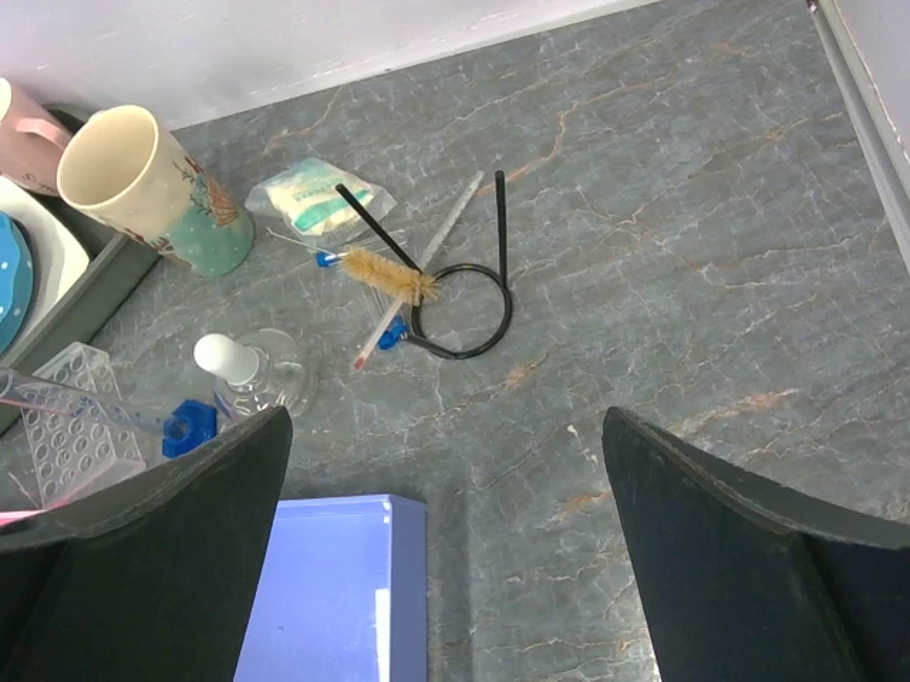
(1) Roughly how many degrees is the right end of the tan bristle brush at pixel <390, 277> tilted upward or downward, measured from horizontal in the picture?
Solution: down by 22 deg
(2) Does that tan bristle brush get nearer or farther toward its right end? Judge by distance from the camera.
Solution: nearer
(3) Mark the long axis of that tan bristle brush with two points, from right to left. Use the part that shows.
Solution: <437, 295> and <342, 257>
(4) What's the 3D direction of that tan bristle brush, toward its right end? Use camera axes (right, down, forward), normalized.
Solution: [0.82, 0.36, -0.44]
